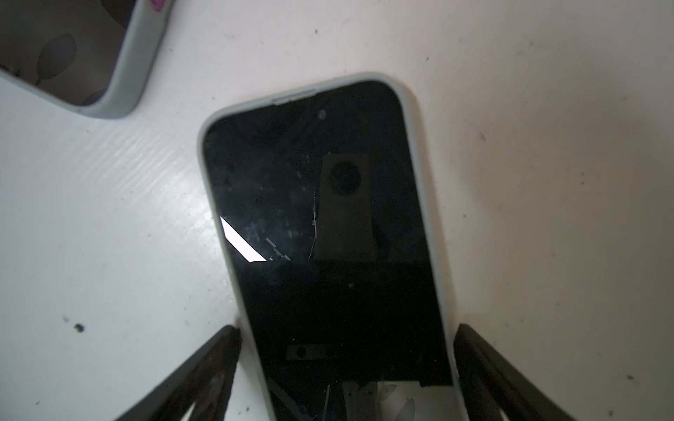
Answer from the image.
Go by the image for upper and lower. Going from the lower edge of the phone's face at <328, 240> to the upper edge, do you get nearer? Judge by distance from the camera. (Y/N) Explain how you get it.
Normal (right, down, forward): x=-0.01, y=0.13, z=-0.99
Result: Y

